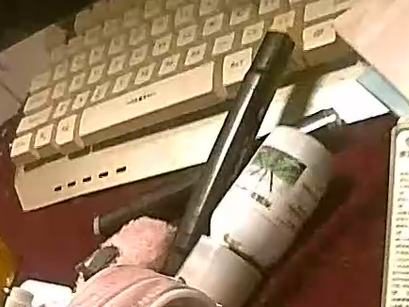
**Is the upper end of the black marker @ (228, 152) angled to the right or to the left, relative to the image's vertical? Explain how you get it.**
Ends: upper (286, 34); lower (171, 272)
Result: to the right

